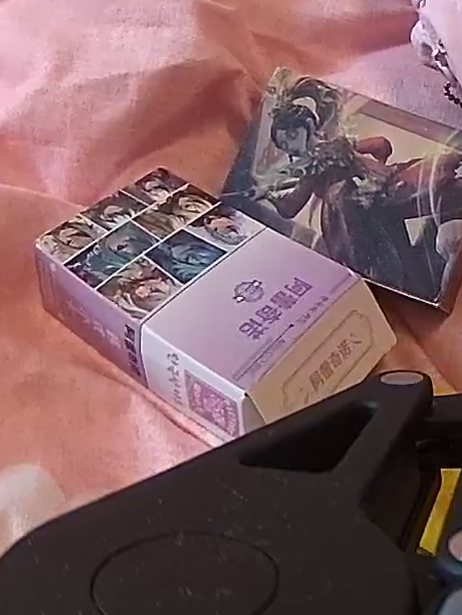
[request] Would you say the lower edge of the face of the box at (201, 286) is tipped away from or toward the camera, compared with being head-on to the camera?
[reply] toward the camera
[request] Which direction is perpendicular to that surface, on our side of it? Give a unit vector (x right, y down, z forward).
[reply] x=0.01, y=-0.75, z=-0.66
